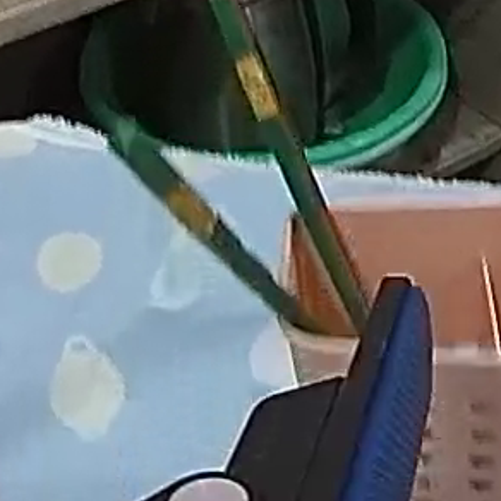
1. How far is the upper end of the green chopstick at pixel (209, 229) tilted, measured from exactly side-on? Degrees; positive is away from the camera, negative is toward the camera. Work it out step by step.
Ends: upper (107, 120); lower (315, 334)
Axis, lower to upper (right, down, forward): x=-0.43, y=-0.44, z=-0.79
Result: -51
